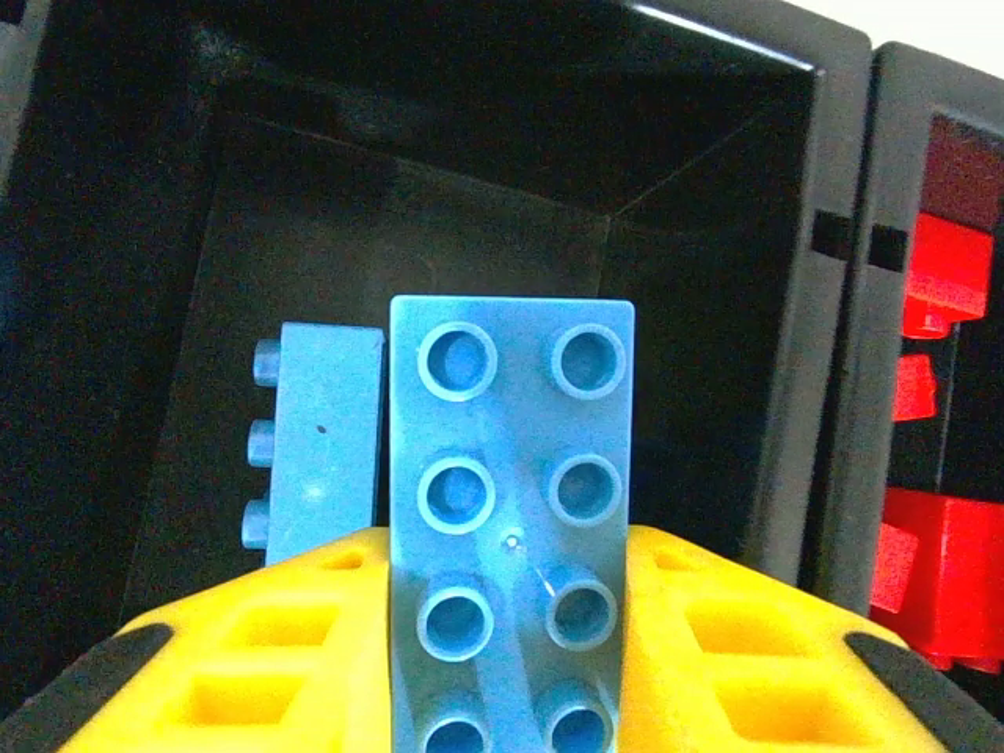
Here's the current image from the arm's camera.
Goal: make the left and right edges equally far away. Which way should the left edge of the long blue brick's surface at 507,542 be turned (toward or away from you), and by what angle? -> turn it away from me by 6 deg
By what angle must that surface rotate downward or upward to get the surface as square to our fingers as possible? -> turn it down by 27 deg
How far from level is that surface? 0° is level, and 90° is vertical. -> 9 deg
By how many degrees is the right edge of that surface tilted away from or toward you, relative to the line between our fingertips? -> away by 6 deg
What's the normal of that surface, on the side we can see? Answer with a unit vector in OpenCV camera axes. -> [0.10, 0.05, -0.99]
